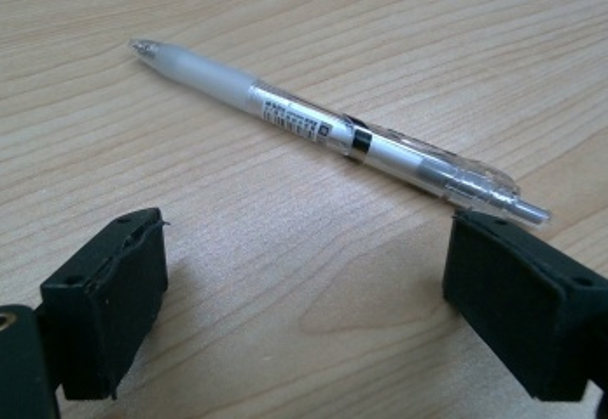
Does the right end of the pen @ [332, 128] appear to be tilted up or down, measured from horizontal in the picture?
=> down
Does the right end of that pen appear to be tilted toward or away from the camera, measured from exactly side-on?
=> toward
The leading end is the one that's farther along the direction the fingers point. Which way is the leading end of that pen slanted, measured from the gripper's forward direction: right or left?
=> left
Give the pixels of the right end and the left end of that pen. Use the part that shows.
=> [550, 217] and [129, 46]
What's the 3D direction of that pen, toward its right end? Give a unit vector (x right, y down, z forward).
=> (0.89, 0.42, -0.16)
